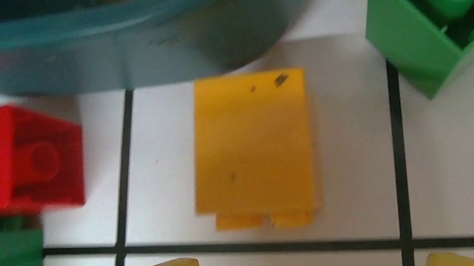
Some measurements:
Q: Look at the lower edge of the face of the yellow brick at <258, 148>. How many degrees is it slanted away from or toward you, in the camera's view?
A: 8 deg toward.
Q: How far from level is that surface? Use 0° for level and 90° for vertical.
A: 1 deg.
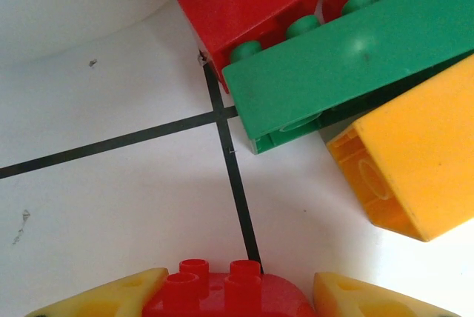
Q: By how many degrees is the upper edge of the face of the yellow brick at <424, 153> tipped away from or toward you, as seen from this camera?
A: 7 deg away.
